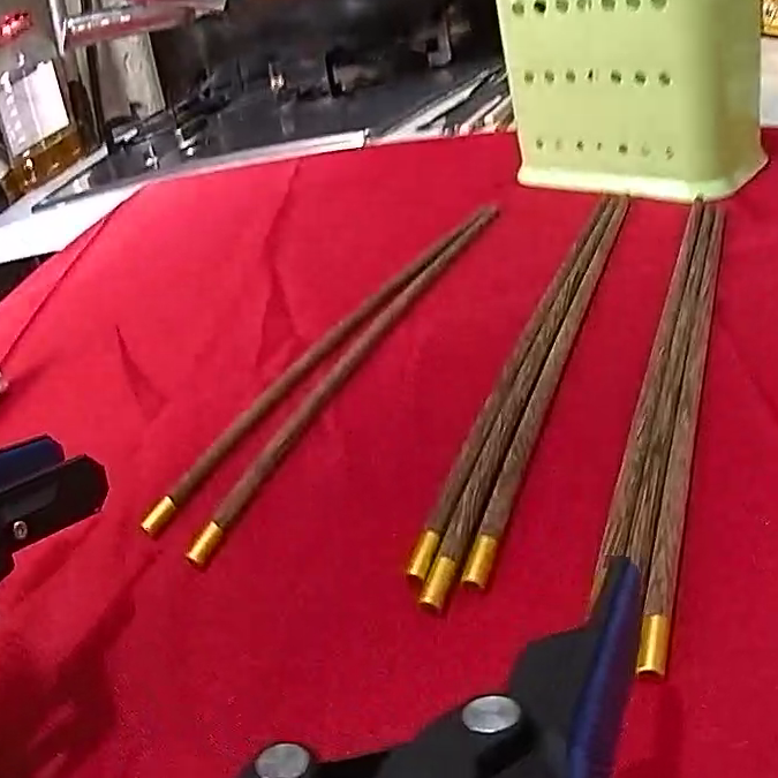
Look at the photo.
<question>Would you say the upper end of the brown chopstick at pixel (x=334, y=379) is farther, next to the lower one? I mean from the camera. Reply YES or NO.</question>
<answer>YES</answer>
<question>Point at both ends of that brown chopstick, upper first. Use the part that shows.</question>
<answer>(x=495, y=208) and (x=193, y=565)</answer>
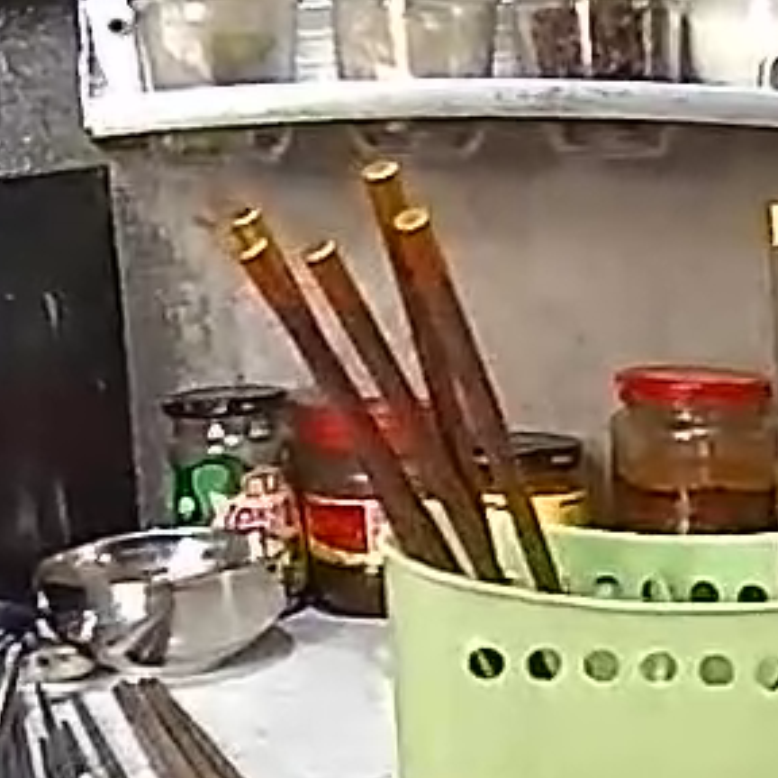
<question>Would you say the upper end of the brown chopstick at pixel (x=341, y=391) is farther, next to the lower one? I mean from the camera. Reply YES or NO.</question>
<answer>NO</answer>
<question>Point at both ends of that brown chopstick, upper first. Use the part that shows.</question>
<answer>(x=235, y=211) and (x=443, y=576)</answer>
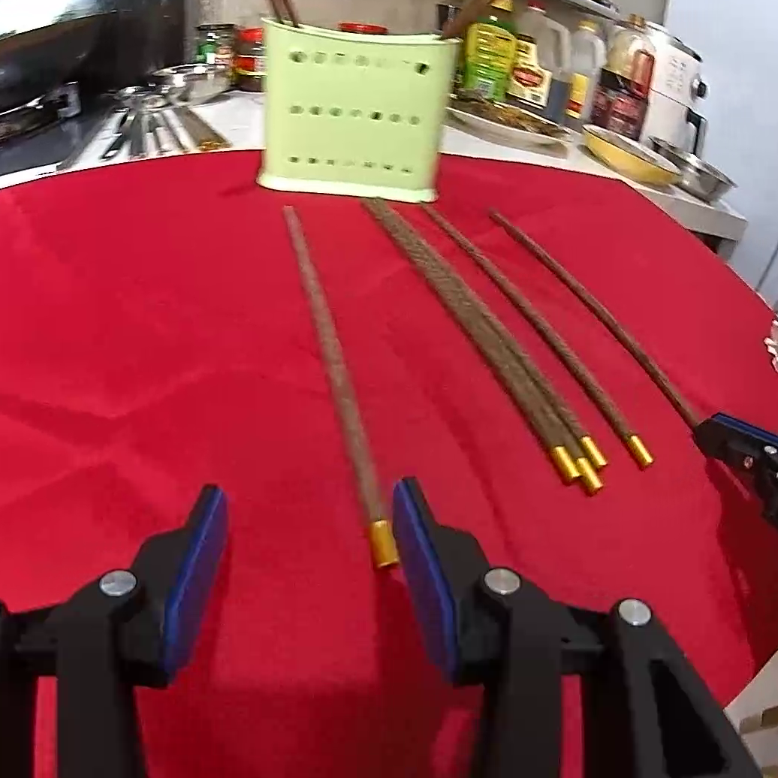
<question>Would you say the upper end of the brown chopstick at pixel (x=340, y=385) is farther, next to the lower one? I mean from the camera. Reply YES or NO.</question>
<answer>YES</answer>
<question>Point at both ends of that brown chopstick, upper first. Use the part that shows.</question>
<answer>(x=288, y=205) and (x=390, y=566)</answer>
